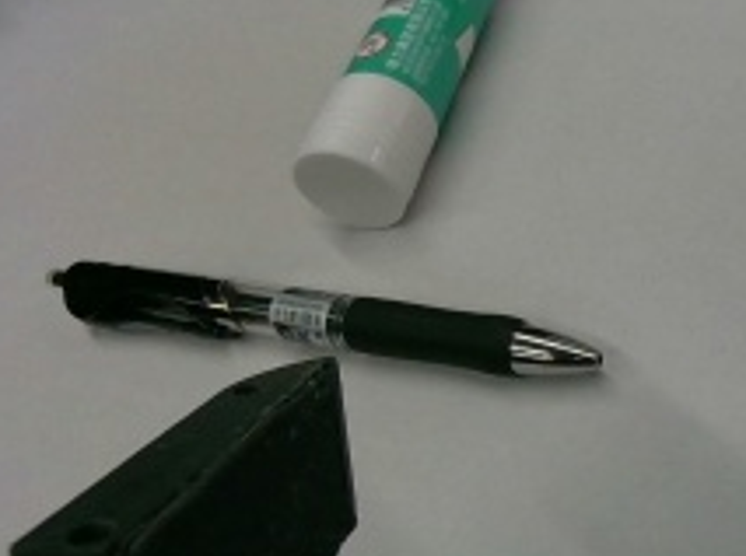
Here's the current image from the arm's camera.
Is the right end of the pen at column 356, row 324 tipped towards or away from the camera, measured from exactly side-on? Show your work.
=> Ends: right column 601, row 356; left column 49, row 284
Axis, left to right (right, down, forward): x=0.78, y=0.08, z=-0.62
Result: Towards.
